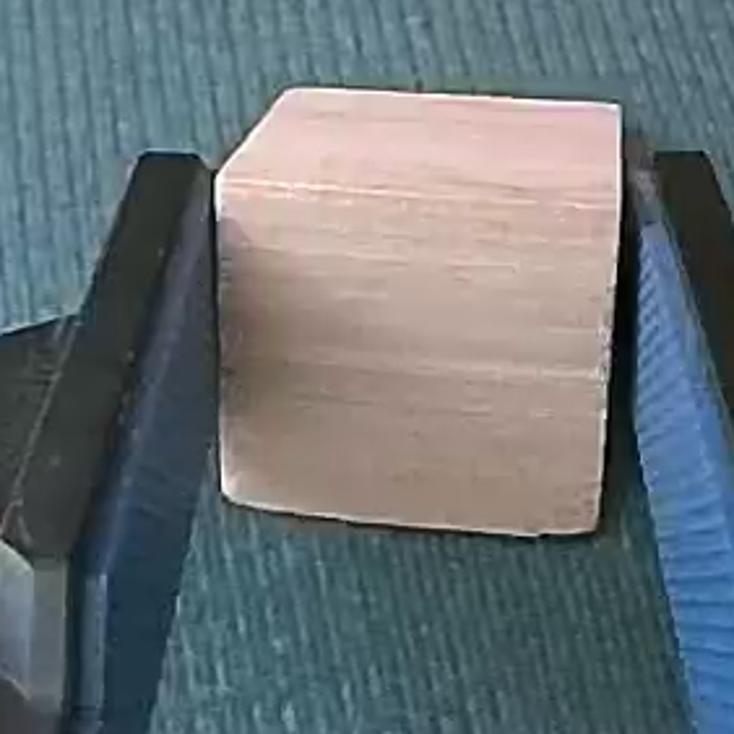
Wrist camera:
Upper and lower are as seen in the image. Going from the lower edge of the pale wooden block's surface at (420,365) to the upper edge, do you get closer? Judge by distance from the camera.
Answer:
yes
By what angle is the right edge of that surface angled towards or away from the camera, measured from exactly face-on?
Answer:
towards by 8 deg
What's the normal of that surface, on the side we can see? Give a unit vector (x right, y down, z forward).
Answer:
(-0.16, 0.48, -0.86)
